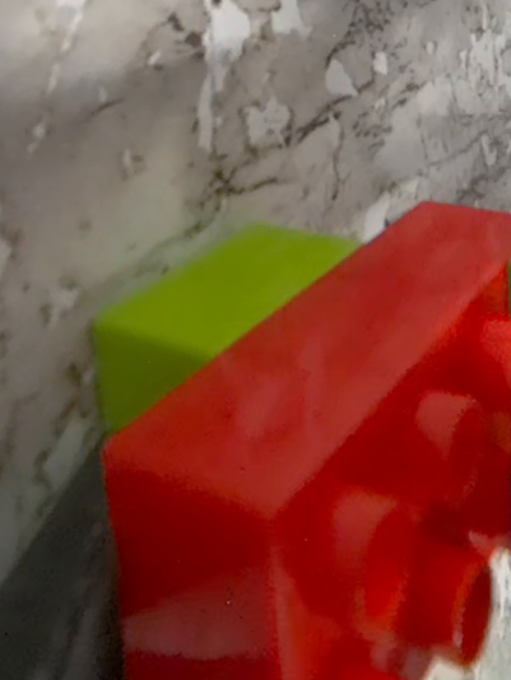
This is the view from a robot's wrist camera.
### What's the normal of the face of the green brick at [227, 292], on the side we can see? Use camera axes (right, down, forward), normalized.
(-0.11, -0.87, -0.49)

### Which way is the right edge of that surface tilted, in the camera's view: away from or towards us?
Towards.

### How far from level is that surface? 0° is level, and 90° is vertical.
90°.

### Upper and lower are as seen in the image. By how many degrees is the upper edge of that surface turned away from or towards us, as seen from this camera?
64° away.

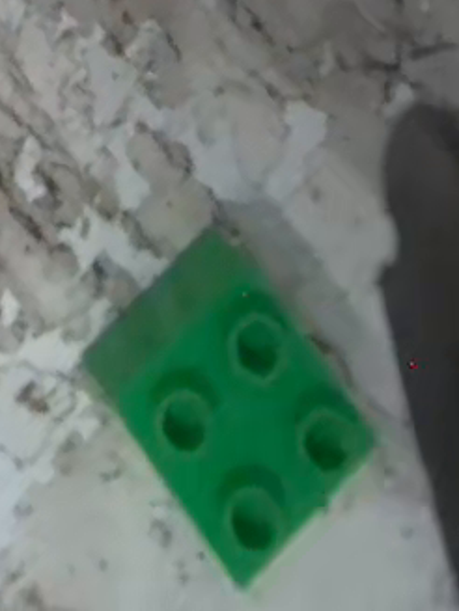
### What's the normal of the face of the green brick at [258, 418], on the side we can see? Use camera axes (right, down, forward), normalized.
(0.26, 0.22, -0.94)

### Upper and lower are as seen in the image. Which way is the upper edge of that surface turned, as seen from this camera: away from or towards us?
Towards.

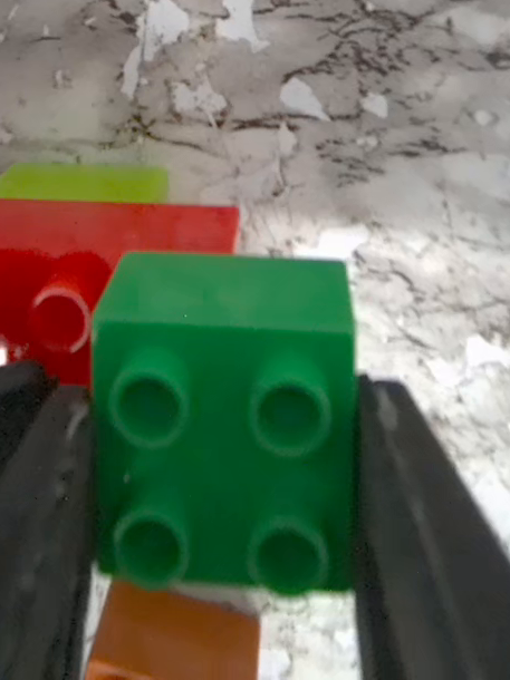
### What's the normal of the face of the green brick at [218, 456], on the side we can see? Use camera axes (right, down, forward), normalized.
(-0.07, 0.40, -0.91)

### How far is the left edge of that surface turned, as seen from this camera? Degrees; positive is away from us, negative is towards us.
8

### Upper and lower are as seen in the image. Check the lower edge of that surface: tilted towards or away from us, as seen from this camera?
Away.

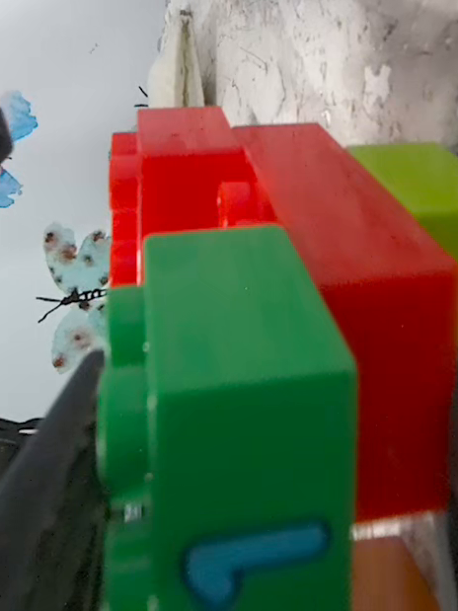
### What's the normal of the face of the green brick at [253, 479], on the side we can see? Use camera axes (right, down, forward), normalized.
(0.18, 0.48, -0.86)

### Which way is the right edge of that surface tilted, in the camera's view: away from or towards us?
Away.

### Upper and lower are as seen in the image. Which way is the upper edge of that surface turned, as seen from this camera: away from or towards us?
Towards.

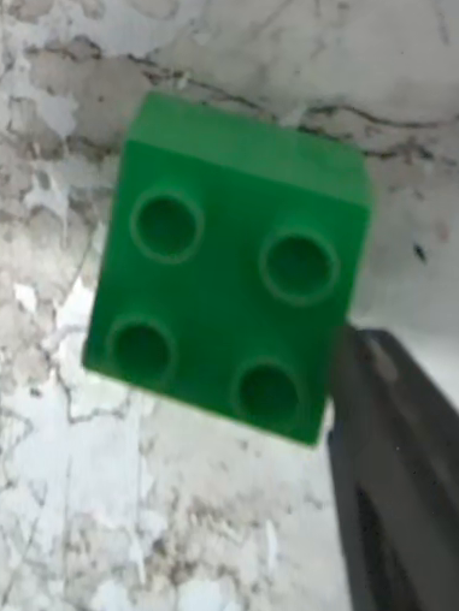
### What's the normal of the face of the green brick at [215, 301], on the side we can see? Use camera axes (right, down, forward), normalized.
(-0.07, 0.45, -0.89)

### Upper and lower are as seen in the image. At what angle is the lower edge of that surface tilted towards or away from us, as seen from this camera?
27° away.

